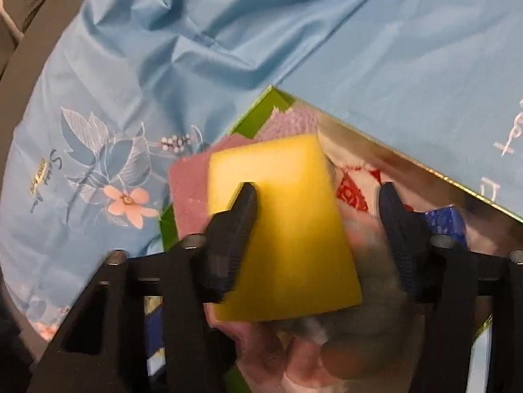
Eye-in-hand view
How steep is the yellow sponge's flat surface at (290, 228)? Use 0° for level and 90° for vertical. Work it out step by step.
Normal (right, down, forward): [-0.26, -0.26, -0.93]
Up: [-0.70, -0.37, -0.61]
Result: 32 deg
